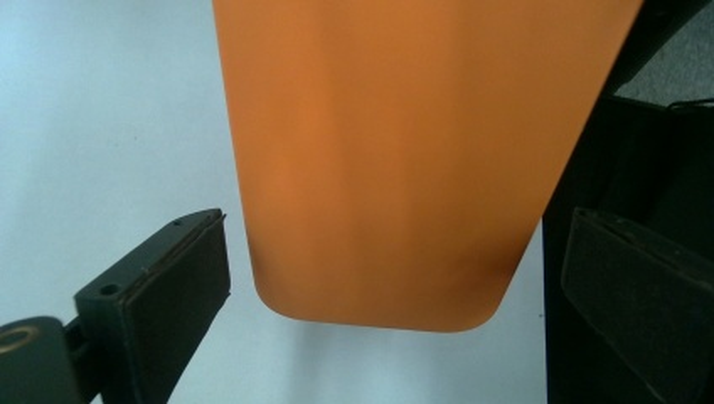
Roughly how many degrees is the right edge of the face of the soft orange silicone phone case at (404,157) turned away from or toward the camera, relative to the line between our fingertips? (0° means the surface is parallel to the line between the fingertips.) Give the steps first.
Normal (right, down, forward): [-0.04, 0.60, -0.80]
Line between the fingertips: [1.00, 0.00, 0.00]
Result: Toward by 2°
